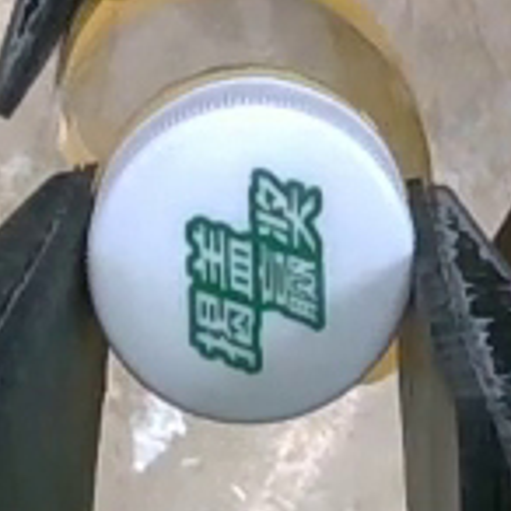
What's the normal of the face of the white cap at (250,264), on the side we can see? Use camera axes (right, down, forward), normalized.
(0.04, 0.23, -0.97)
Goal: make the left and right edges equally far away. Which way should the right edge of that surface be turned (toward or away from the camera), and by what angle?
turn it 2 deg toward the camera
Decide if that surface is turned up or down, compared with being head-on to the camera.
down
